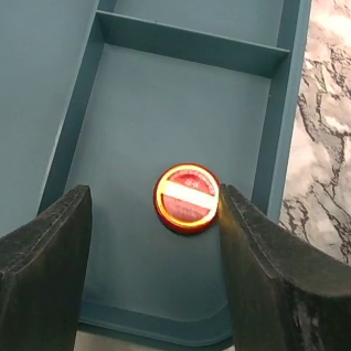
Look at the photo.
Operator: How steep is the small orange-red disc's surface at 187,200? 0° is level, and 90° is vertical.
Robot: 2 degrees
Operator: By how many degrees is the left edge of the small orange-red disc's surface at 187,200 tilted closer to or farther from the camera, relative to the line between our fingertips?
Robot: 3 degrees closer
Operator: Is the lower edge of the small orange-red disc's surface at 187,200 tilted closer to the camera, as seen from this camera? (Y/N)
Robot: Y
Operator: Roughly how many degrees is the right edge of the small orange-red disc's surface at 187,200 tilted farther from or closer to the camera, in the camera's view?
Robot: 5 degrees farther
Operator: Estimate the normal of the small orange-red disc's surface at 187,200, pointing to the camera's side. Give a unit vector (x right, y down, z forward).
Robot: (0.06, -0.19, -0.98)
